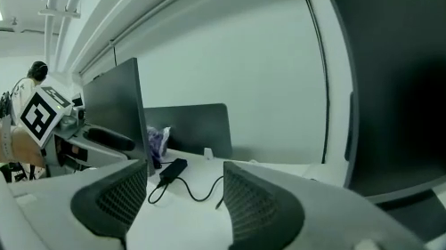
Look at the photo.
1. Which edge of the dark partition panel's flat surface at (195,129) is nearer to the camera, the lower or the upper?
The upper edge.
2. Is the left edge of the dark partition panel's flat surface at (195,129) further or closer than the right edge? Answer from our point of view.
Further.
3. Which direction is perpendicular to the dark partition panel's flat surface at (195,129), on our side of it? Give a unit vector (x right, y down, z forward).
(-0.29, 0.34, -0.89)
